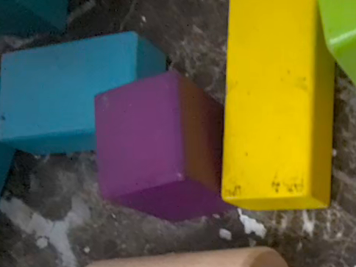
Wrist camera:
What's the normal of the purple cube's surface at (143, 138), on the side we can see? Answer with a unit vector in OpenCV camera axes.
[-0.63, -0.31, -0.71]
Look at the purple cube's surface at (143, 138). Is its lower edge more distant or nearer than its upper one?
nearer
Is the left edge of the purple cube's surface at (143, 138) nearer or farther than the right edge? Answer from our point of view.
farther
